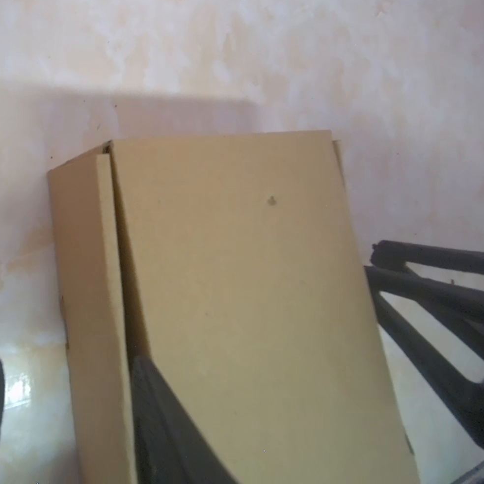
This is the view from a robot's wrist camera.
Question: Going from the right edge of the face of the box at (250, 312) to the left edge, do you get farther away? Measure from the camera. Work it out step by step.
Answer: Normal (right, down, forward): x=0.77, y=-0.04, z=-0.63
Result: No.

